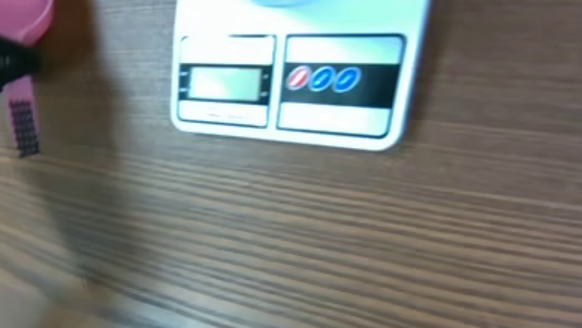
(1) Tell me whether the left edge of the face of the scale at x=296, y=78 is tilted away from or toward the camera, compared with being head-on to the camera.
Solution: Away
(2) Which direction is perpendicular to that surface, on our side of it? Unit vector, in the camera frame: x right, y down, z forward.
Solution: (-0.31, 0.10, -0.95)
